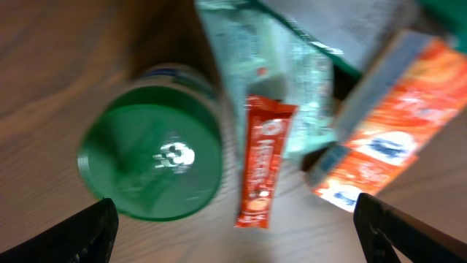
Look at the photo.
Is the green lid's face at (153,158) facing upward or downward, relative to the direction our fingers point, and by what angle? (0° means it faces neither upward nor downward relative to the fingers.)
0 degrees.
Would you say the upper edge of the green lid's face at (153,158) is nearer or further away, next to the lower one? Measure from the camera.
Nearer.
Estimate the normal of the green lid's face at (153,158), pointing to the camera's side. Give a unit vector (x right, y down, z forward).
[0.09, 0.42, -0.90]
